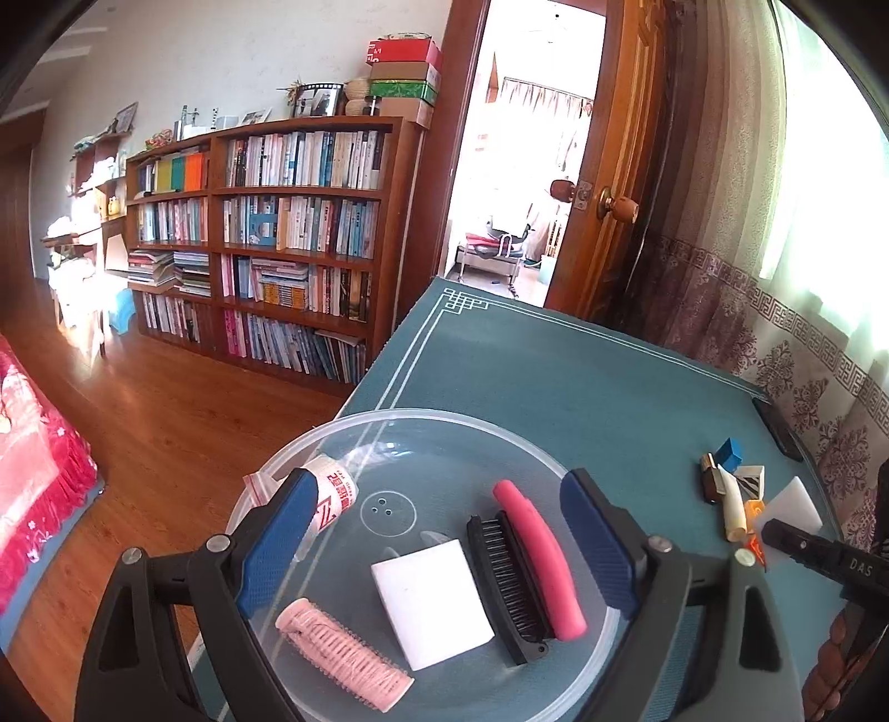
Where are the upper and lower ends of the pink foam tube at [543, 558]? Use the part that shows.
[507, 477] and [578, 637]
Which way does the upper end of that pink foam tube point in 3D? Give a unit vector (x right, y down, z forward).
x=-0.21, y=-0.48, z=0.85
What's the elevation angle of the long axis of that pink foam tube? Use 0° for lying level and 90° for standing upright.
6°
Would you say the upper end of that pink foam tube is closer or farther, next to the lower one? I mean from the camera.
Farther
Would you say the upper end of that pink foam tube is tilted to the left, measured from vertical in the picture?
Yes
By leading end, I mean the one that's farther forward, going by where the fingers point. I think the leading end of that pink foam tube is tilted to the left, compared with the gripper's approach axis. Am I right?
Yes
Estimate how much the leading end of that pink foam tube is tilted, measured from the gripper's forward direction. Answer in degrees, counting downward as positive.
-17
